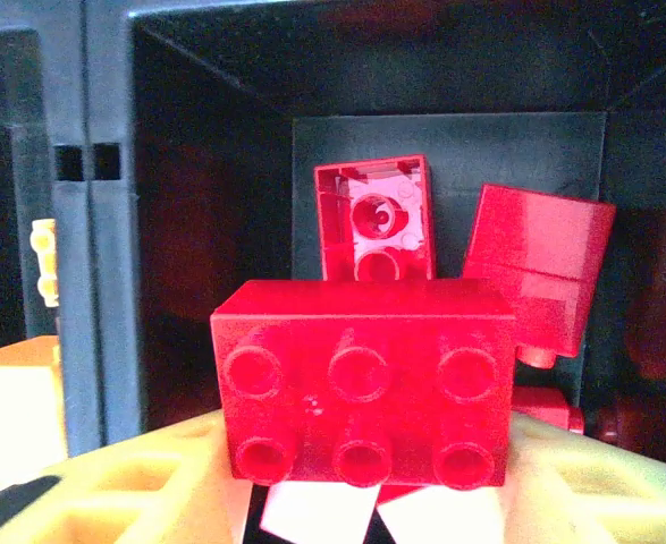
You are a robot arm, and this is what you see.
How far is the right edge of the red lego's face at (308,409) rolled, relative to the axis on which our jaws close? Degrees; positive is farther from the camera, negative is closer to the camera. -4
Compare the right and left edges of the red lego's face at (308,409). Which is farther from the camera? left
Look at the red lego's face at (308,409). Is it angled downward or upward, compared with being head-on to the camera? down
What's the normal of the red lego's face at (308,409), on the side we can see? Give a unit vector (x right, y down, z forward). (-0.13, 0.27, -0.95)
